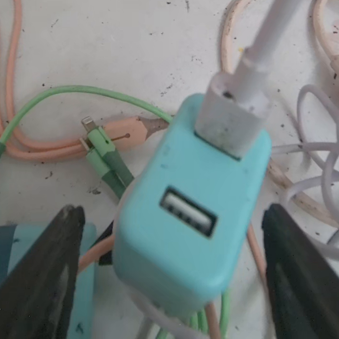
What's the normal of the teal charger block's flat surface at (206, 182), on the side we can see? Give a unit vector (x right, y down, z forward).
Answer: [0.08, -0.29, -0.95]
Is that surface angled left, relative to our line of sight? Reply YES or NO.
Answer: NO
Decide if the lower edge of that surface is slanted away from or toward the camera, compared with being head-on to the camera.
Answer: toward
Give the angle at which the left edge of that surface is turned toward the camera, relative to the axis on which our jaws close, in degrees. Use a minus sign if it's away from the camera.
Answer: 5
